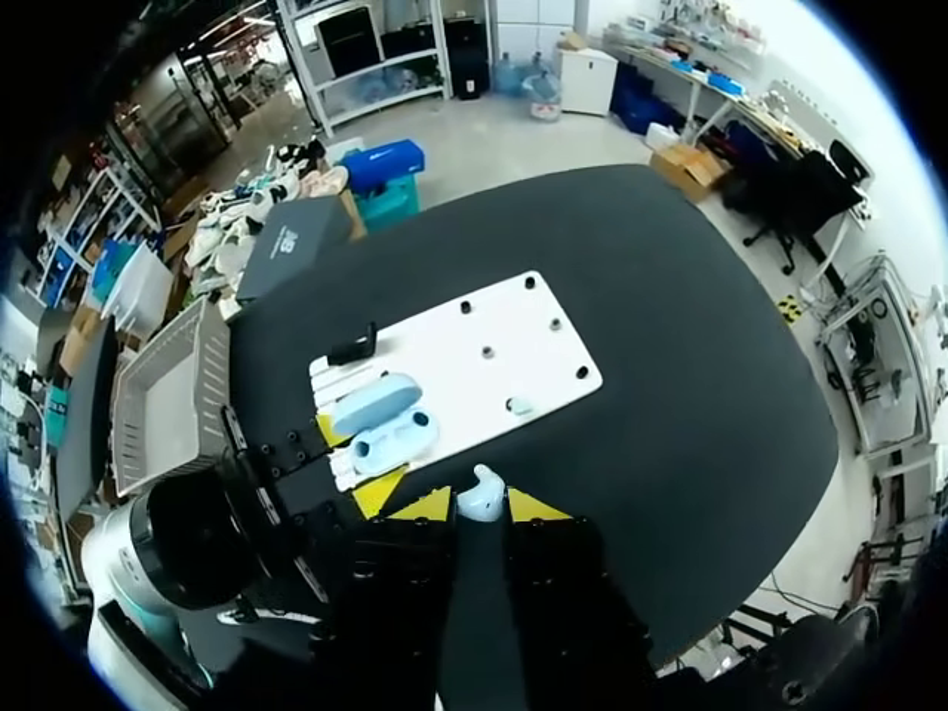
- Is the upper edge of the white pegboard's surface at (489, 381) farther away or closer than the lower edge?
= Farther away.
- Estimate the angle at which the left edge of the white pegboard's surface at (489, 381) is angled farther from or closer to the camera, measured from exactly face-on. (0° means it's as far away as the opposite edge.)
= 2° farther.
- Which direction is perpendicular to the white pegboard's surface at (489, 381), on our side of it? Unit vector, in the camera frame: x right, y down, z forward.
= x=-0.08, y=-0.39, z=-0.92
